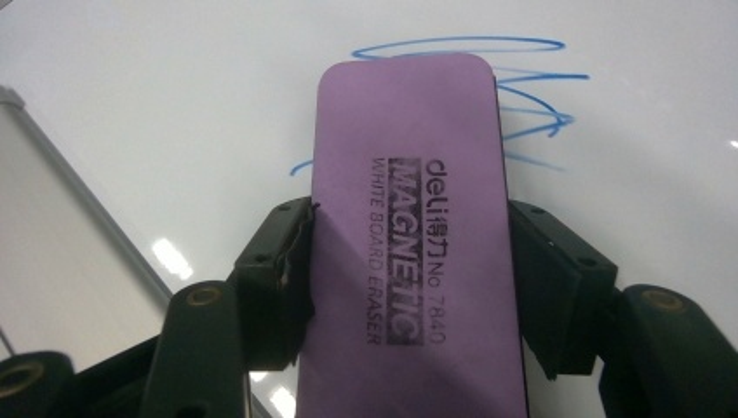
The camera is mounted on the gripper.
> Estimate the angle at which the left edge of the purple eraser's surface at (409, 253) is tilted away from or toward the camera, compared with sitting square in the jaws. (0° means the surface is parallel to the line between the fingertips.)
Away from the camera by 7 deg.
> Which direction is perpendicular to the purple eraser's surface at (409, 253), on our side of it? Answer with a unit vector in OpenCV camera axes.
x=-0.11, y=-0.24, z=-0.96
